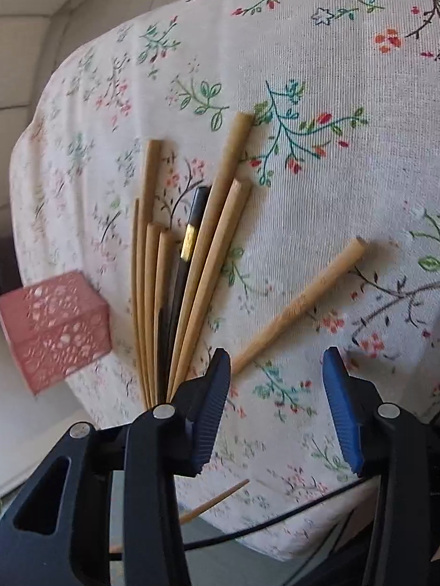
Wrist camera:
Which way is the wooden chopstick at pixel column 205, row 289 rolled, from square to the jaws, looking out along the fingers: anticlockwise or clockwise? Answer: Clockwise.
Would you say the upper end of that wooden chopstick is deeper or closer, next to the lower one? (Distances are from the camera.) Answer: Closer.
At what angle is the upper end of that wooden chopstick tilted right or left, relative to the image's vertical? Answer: 18° right.
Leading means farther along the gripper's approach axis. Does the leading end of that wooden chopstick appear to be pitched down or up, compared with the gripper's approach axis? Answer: Down.
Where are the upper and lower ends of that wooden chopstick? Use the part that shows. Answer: column 243, row 181 and column 174, row 400
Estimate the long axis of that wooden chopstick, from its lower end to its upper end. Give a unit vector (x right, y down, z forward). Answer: x=0.27, y=-0.74, z=-0.61
